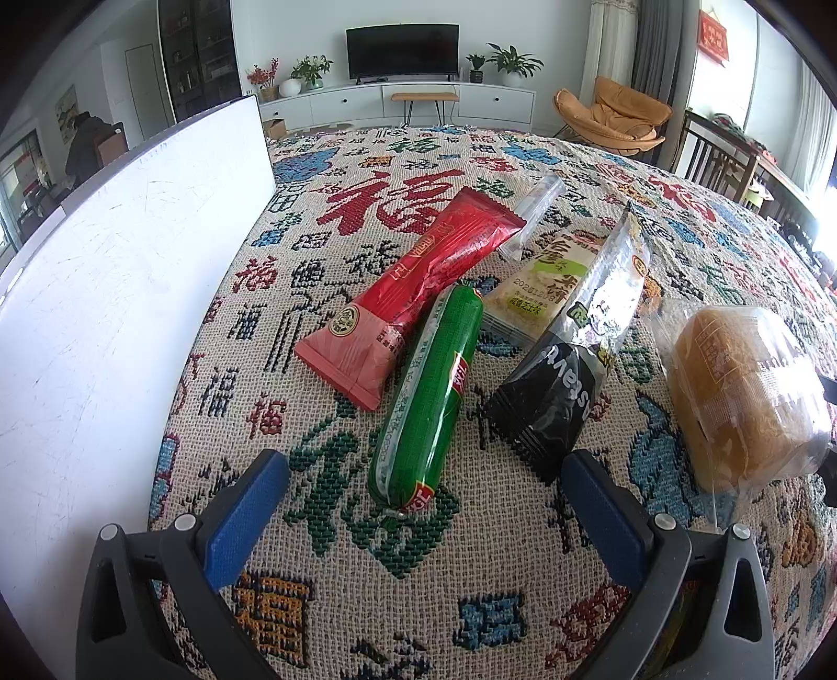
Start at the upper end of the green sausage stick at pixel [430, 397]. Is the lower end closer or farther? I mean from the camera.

closer

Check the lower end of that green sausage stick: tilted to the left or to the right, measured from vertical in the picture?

left

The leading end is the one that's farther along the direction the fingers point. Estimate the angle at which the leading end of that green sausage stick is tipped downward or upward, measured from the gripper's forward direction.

41° up

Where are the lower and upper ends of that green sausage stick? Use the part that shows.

[392, 510] and [466, 284]

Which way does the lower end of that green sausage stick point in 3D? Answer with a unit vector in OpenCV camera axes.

(-0.30, 0.76, -0.57)

